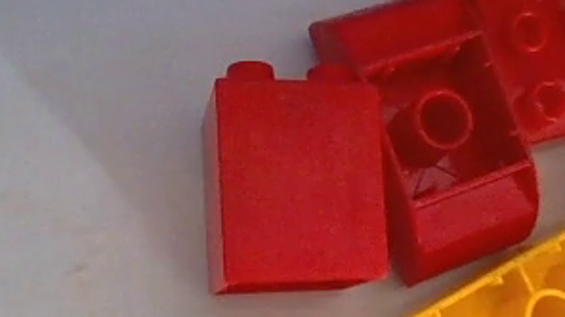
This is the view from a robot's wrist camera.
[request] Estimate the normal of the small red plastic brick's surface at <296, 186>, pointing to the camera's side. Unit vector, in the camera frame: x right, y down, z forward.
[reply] (0.18, -0.24, -0.95)
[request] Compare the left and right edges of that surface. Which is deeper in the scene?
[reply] Right.
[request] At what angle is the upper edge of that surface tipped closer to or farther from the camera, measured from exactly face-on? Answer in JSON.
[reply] {"direction": "farther", "degrees": 12}
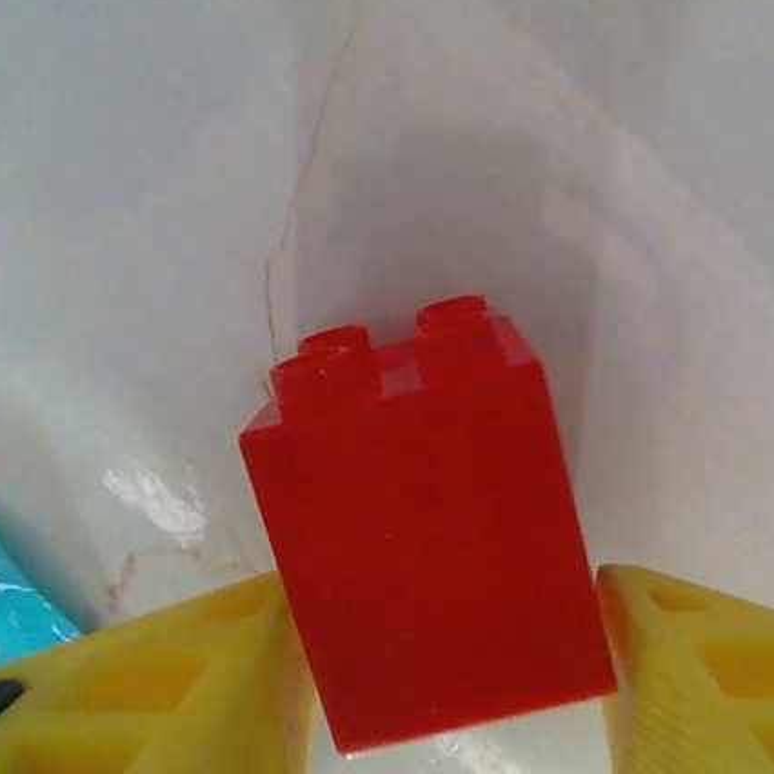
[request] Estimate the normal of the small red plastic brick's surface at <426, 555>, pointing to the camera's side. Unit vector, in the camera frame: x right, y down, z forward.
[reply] (-0.06, 0.23, -0.97)
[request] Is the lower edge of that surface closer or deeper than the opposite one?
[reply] Deeper.
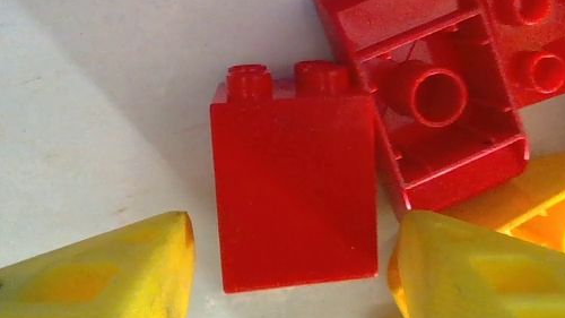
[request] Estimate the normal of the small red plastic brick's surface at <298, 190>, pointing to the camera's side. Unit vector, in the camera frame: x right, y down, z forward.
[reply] (0.07, 0.27, -0.96)
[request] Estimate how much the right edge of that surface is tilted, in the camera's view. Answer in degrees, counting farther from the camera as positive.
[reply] 7
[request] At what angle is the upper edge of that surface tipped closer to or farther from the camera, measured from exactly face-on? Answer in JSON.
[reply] {"direction": "closer", "degrees": 20}
